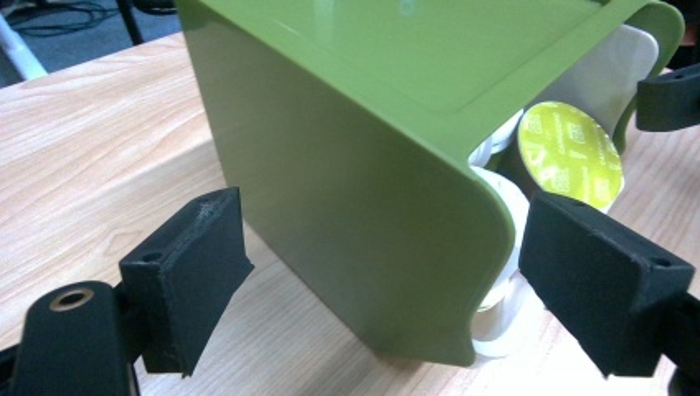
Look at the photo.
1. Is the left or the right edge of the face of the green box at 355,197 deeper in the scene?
left
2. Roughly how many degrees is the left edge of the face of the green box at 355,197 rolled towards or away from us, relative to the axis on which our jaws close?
away by 45 degrees
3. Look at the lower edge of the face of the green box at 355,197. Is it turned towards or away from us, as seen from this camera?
away
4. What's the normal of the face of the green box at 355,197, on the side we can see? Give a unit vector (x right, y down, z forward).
x=-0.71, y=0.50, z=-0.50
